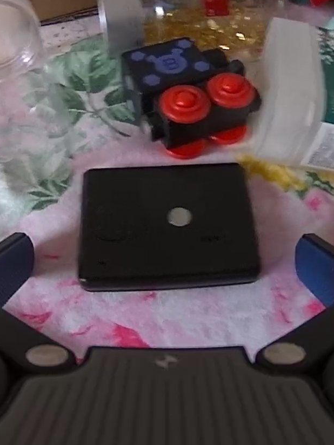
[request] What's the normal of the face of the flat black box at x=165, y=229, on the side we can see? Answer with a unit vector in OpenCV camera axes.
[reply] [0.01, -0.43, -0.90]
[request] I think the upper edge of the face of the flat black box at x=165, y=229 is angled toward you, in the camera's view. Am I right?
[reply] nope
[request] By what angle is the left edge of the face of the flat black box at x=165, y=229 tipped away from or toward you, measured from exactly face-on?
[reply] 0°
